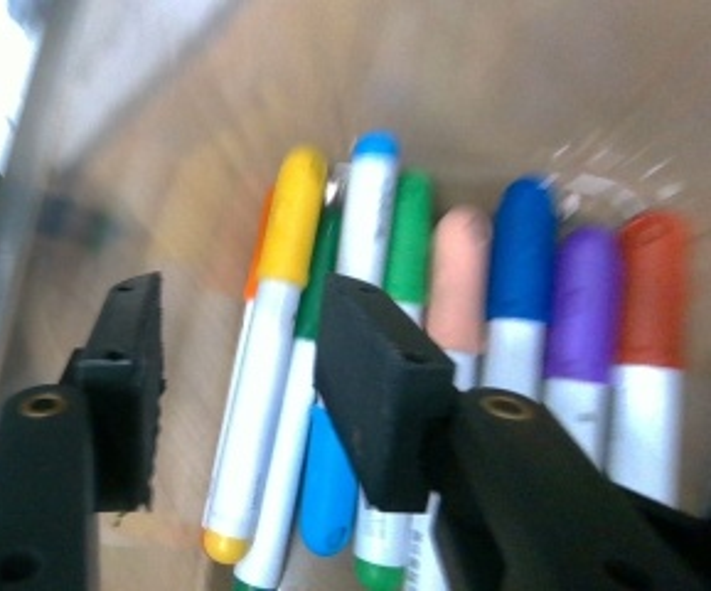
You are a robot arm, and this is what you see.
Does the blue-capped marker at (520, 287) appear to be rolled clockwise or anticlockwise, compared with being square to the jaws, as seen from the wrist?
Clockwise.
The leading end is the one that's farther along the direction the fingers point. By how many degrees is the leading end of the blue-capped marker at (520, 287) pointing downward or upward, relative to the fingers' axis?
Up by 65 degrees.
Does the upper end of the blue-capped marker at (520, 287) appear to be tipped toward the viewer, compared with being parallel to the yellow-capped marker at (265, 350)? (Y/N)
N
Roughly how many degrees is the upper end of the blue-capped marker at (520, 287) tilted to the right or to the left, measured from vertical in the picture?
Right by 5 degrees.
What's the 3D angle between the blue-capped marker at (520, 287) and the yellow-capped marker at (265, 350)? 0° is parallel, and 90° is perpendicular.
11 degrees.
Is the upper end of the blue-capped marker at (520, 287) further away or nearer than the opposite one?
Further away.
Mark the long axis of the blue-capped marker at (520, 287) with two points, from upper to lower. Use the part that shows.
(528, 178) and (511, 395)
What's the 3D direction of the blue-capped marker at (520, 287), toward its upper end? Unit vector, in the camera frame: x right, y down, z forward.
x=0.11, y=-0.98, z=0.17
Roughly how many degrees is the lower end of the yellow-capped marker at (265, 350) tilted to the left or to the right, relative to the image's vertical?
Left by 12 degrees.
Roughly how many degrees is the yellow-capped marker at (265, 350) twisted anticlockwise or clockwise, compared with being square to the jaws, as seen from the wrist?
Clockwise by 11 degrees.
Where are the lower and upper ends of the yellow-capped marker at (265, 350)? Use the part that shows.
(221, 563) and (307, 147)
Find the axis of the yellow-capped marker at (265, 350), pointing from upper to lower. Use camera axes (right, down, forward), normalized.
x=-0.20, y=0.98, z=0.00
